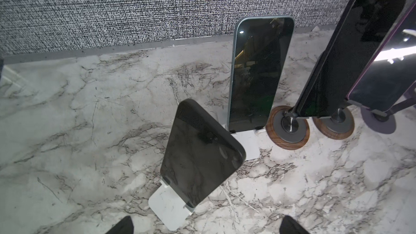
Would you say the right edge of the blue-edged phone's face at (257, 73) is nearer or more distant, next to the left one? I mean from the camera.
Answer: More distant
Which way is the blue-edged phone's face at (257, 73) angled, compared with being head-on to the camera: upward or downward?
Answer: Downward
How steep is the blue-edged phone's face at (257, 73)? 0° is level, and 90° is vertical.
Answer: 60°
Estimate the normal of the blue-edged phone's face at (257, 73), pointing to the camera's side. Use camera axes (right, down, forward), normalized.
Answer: x=0.20, y=0.54, z=-0.82
